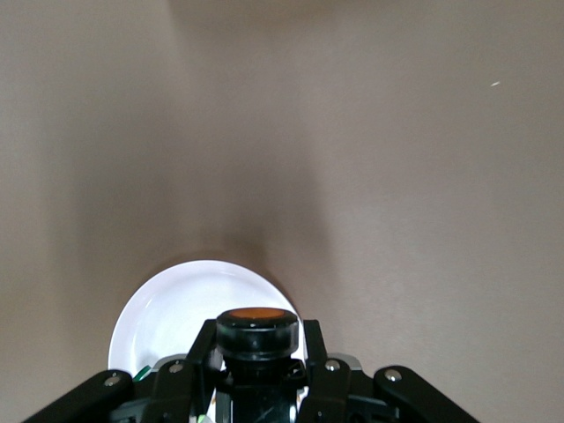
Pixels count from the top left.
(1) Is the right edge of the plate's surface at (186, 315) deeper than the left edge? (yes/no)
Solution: no
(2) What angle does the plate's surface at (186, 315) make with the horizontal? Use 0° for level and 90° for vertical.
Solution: 2 degrees
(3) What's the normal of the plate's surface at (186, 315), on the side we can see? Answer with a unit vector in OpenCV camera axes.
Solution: (-0.12, -0.06, -0.99)
